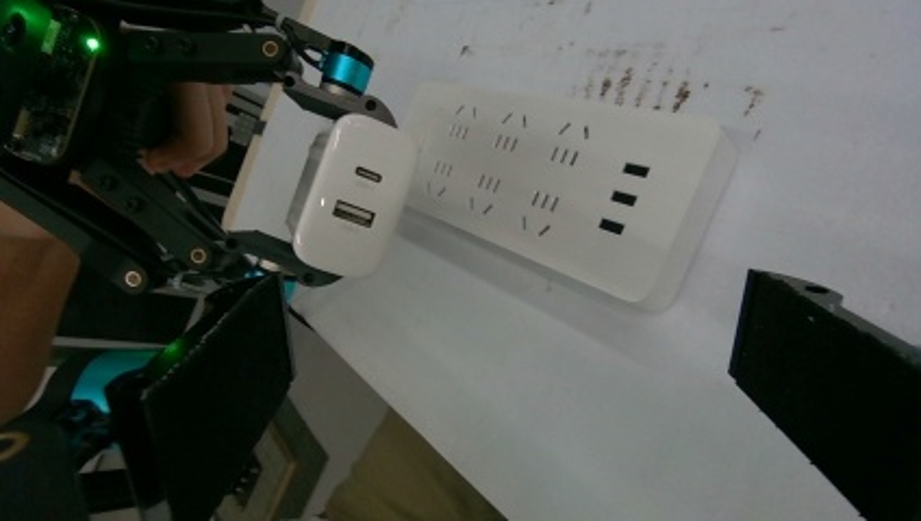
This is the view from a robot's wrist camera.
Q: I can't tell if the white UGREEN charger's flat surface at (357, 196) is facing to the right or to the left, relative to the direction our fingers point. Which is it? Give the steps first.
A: Normal (right, down, forward): x=0.25, y=0.15, z=-0.96
Fingers: x=-0.01, y=-0.31, z=0.95
Result: Right.
